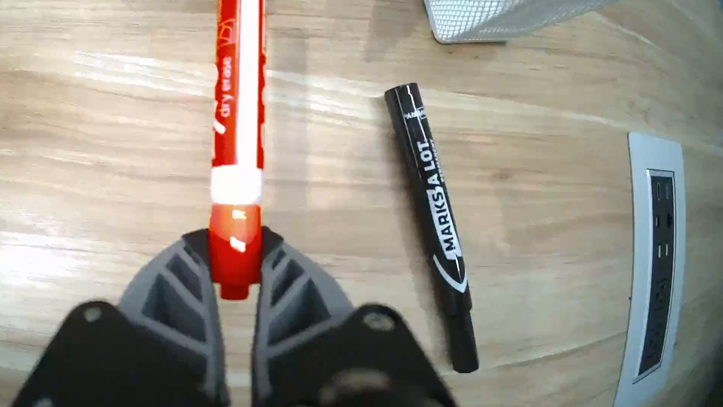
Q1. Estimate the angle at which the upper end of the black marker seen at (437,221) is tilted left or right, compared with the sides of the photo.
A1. left by 14°

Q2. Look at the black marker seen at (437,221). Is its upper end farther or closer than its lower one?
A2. closer

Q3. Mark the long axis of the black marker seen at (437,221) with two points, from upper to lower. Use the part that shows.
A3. (398,85) and (468,372)

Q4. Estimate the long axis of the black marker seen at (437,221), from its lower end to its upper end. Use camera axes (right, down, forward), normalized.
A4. [-0.23, -0.97, -0.09]

